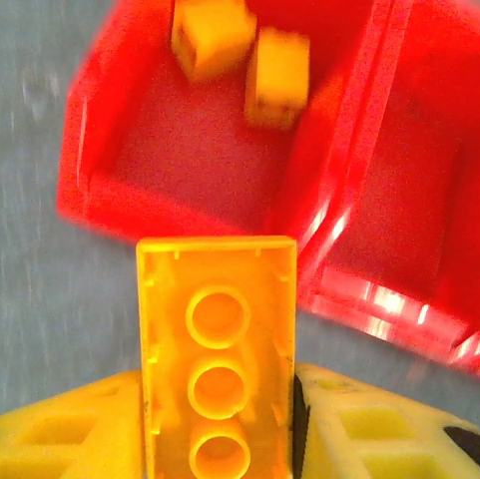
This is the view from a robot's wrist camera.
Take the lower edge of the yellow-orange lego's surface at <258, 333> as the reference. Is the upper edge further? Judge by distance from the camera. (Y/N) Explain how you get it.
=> Normal (right, down, forward): x=0.05, y=0.07, z=-1.00
Result: N
